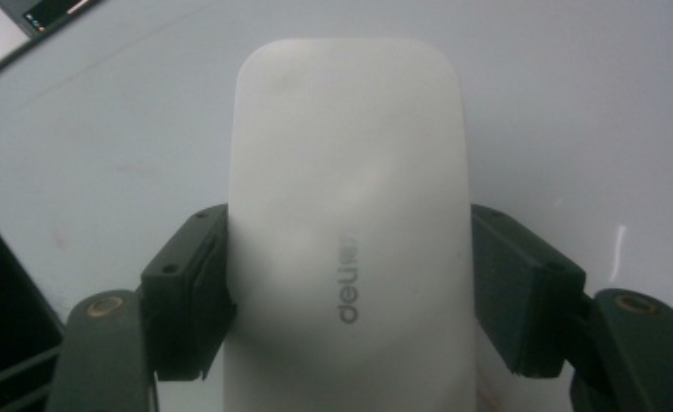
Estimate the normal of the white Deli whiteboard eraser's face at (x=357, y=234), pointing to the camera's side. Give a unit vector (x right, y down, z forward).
[0.02, -0.19, -0.98]
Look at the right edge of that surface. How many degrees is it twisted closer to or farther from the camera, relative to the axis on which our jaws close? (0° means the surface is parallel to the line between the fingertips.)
closer to the camera by 3 deg
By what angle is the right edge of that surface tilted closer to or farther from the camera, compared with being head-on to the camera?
farther from the camera by 5 deg
